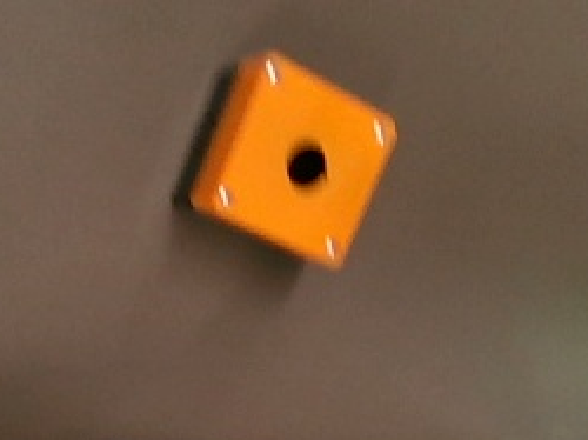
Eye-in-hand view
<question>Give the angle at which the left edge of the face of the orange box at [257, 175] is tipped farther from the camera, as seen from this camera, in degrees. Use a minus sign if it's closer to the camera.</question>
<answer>-25</answer>
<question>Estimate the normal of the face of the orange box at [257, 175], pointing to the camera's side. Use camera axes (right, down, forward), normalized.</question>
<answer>[0.45, 0.05, -0.89]</answer>
